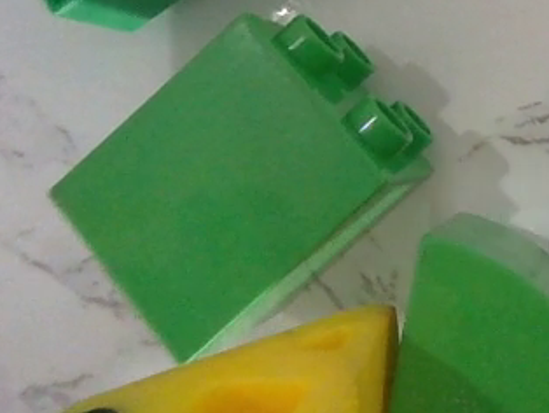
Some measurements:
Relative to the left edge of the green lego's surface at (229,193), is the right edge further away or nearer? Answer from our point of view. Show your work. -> Normal (right, down, forward): [-0.40, 0.09, -0.91]
Result: Nearer
